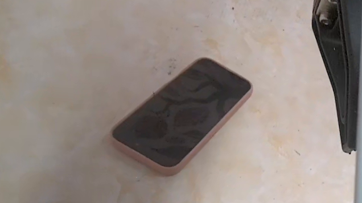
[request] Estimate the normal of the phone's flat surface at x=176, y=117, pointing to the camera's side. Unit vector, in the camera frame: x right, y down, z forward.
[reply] [-0.04, -0.70, -0.72]
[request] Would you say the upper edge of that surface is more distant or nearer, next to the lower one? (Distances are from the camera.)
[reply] More distant.
